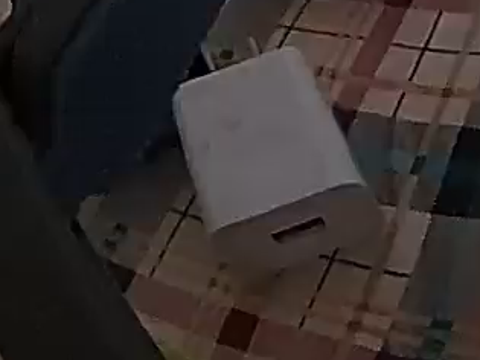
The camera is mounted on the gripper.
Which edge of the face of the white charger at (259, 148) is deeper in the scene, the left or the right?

left

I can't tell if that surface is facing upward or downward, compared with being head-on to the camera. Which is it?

up

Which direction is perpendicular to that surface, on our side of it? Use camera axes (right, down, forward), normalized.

(-0.37, -0.56, -0.74)

